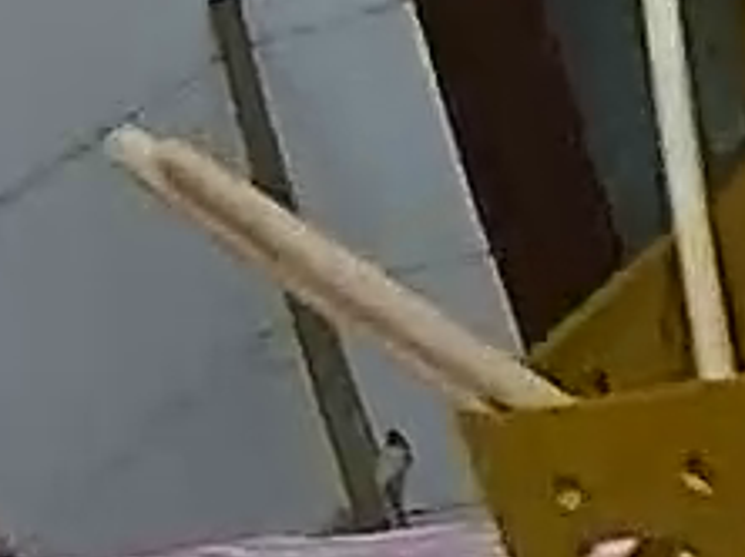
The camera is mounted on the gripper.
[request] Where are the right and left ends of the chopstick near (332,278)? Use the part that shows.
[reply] (559,421) and (113,128)
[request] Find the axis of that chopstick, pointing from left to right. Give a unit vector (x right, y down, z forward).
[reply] [0.83, 0.50, 0.23]
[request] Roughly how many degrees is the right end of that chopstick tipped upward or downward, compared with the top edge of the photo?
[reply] Down by 33 degrees
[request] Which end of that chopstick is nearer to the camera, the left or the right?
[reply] Left
